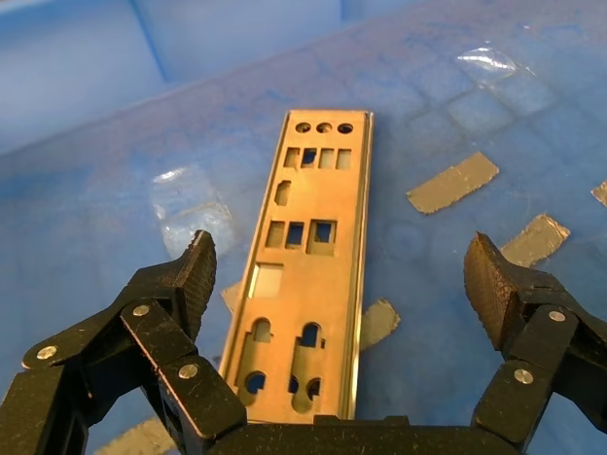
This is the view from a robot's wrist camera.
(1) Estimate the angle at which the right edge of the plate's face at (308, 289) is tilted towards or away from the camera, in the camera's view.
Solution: 7° towards.
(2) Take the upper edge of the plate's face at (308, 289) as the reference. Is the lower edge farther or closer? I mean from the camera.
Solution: Closer.
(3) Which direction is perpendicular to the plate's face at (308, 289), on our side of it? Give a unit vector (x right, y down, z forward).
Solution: (-0.12, -0.57, -0.82)
